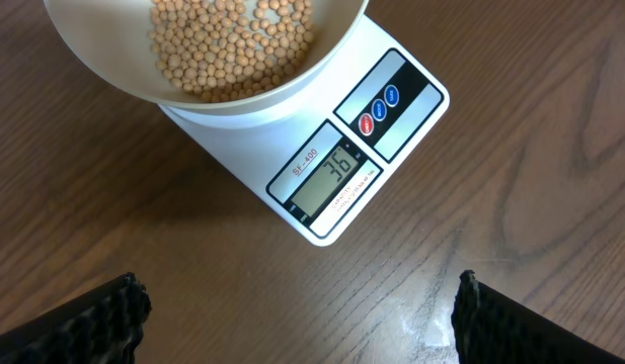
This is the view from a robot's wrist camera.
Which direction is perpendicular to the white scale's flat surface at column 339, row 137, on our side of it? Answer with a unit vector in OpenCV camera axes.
x=0.12, y=-0.04, z=-0.99
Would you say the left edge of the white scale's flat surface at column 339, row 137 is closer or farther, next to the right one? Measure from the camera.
Closer
